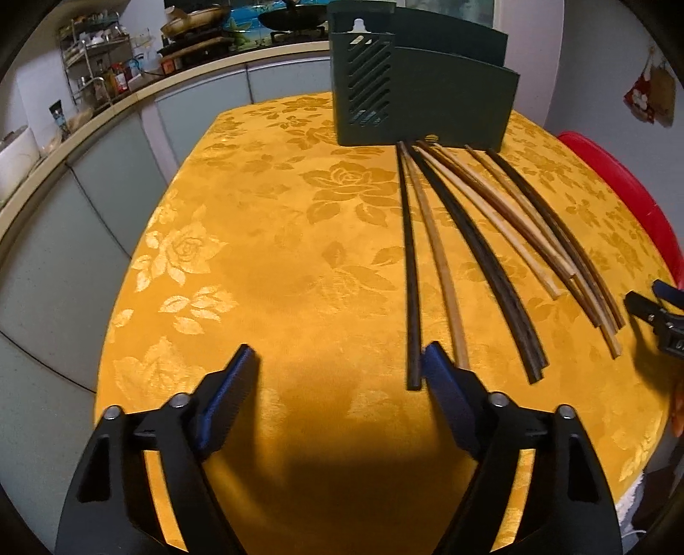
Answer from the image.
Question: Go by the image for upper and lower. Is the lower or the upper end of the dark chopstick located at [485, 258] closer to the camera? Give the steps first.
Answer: Ends: upper [409, 147]; lower [541, 379]
Axis, lower to upper (right, down, forward): (-0.13, -0.78, 0.61)
Result: lower

